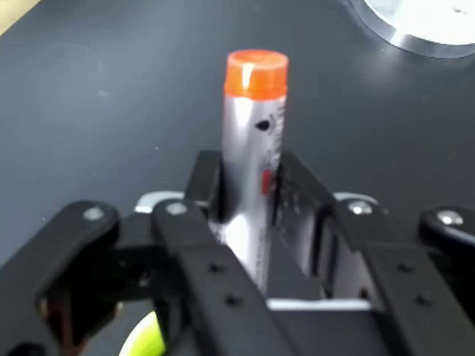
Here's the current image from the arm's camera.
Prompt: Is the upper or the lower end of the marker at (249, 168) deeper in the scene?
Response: lower

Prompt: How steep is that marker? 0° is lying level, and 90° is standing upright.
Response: 57°

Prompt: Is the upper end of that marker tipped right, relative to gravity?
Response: no

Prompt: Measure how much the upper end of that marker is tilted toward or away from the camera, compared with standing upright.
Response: 29° away

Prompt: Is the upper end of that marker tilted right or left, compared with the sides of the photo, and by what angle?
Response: 4° right

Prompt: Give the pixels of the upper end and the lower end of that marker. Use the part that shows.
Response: (258, 50) and (240, 289)

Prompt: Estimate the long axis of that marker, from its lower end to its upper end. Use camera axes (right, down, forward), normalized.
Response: x=0.07, y=-0.92, z=-0.38

